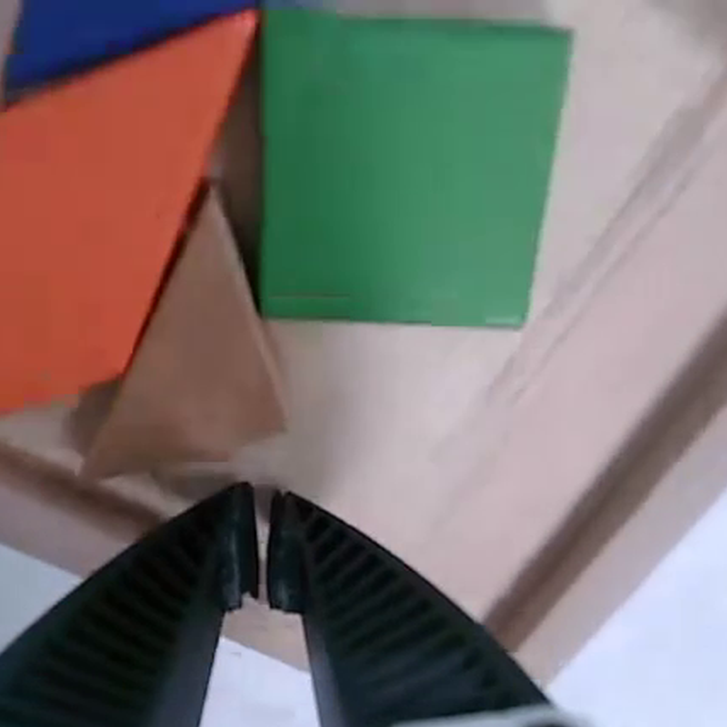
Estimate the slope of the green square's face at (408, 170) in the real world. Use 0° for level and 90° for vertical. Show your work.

Normal (right, down, forward): (0.05, 0.38, -0.92)
Up: (0.05, 0.38, -0.93)
Result: 0°.

